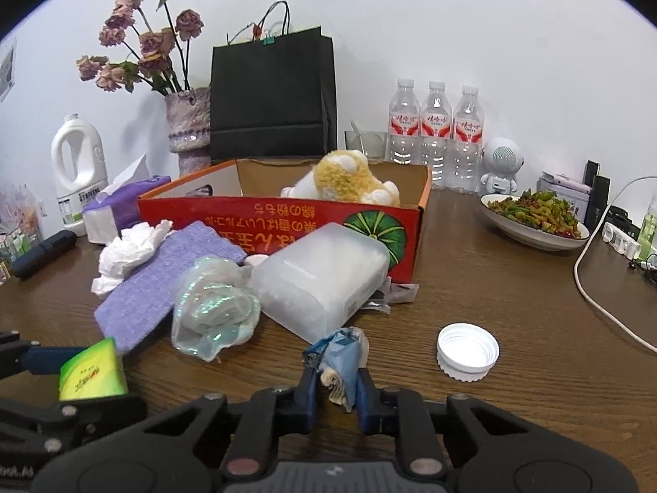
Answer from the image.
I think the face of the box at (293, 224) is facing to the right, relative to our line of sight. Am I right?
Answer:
no
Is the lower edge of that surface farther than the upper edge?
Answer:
yes
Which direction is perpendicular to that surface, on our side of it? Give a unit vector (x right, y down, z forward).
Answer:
[-0.29, 0.44, -0.85]
